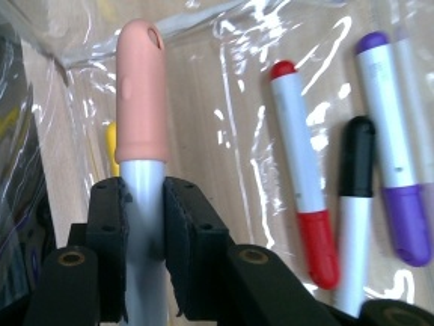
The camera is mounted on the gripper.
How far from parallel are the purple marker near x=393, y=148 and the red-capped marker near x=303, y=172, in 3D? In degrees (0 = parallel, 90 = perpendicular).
1 degree
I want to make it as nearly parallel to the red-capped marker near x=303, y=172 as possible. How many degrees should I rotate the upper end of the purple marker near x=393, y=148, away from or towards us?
turn it towards us by 1 degree
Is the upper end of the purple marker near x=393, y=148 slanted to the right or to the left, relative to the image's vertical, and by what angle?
to the left by 12 degrees
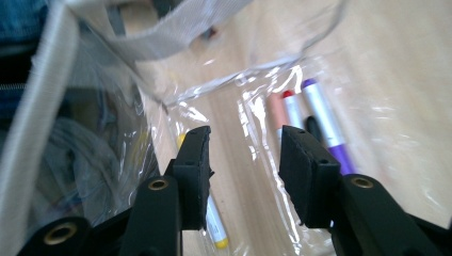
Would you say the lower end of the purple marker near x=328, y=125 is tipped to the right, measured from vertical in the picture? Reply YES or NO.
YES
